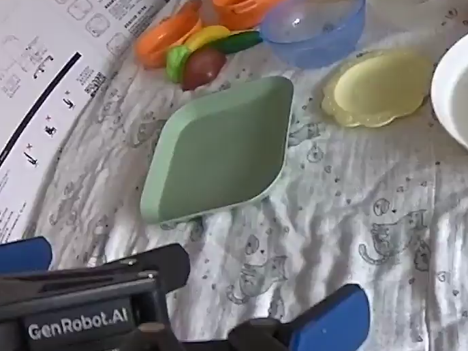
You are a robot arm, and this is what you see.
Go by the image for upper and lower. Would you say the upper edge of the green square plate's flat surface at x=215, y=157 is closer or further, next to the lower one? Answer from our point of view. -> further
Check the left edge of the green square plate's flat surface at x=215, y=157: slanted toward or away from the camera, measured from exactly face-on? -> away
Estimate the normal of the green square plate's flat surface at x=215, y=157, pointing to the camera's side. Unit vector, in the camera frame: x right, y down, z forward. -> x=-0.47, y=-0.62, z=-0.63
